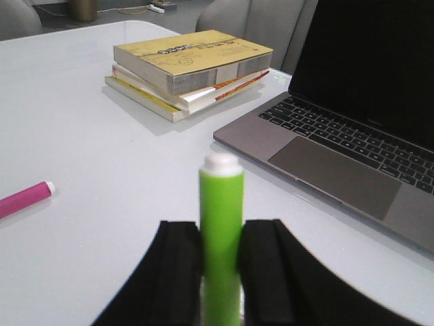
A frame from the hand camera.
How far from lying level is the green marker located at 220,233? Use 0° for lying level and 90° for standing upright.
71°
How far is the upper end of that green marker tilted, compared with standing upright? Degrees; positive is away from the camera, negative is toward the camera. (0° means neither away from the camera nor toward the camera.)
18
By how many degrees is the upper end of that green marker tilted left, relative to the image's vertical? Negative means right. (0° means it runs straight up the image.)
1
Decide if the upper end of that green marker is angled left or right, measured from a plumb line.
left
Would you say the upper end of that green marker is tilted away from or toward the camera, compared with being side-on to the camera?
toward
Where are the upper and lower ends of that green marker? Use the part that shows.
219,153 and 221,325
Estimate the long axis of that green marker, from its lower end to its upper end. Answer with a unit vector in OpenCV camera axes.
x=-0.01, y=-0.94, z=-0.33
